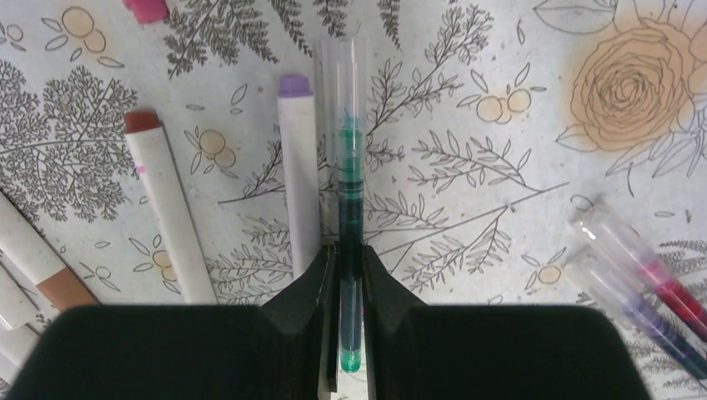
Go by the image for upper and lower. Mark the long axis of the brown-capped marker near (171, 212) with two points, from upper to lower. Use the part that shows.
(137, 110) and (204, 307)
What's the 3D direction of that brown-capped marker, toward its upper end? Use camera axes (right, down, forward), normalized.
(-0.11, -0.92, -0.38)
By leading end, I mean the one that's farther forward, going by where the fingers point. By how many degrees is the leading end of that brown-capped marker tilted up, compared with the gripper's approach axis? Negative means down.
63
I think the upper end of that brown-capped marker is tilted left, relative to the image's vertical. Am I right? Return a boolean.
true
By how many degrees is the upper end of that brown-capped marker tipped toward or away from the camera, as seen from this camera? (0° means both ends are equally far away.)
toward by 19 degrees
